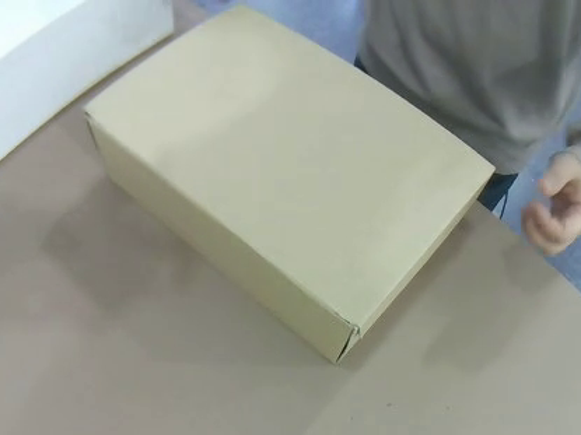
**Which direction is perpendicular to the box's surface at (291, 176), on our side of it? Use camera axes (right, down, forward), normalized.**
x=0.04, y=-0.48, z=-0.88

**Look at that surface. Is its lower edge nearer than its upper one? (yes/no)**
Yes

